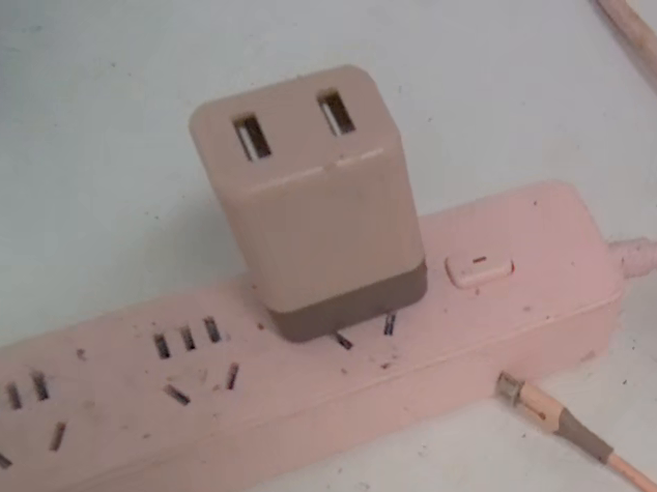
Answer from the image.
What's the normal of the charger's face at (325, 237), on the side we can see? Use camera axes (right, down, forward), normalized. (0.28, 0.62, -0.73)
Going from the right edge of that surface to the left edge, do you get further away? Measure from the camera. no
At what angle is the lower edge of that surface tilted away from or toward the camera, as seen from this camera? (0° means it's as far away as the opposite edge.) away from the camera by 40 deg
